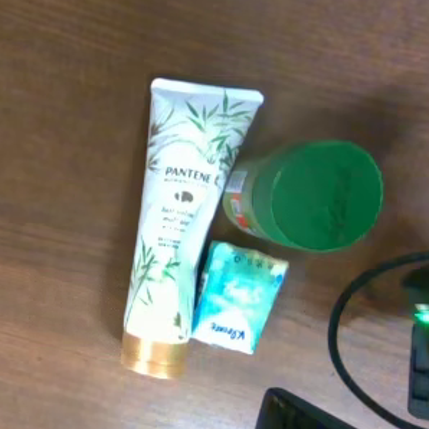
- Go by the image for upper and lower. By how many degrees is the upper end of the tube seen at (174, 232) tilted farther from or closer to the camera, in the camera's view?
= 3 deg farther
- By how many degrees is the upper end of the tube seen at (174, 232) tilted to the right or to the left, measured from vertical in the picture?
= 12 deg right
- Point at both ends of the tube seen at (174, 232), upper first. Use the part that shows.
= (206, 83) and (143, 373)
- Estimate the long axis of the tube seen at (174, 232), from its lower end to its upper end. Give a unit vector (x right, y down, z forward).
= x=0.19, y=-0.98, z=0.10
